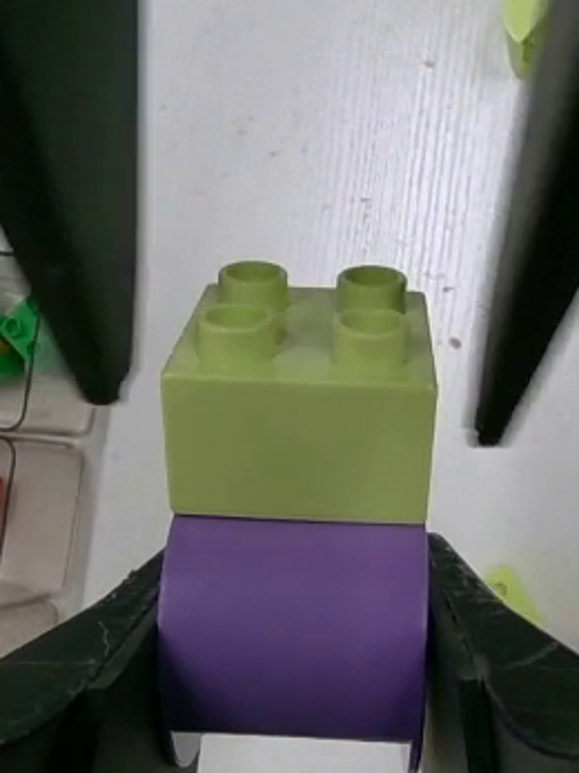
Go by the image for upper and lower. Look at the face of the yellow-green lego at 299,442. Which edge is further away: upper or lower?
the lower edge
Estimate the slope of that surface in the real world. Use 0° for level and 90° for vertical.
34°
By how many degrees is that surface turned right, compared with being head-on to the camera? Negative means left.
-6
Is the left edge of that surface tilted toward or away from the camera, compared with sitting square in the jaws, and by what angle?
3° away from the camera
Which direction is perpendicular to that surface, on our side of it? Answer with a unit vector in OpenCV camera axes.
x=-0.10, y=0.45, z=-0.89
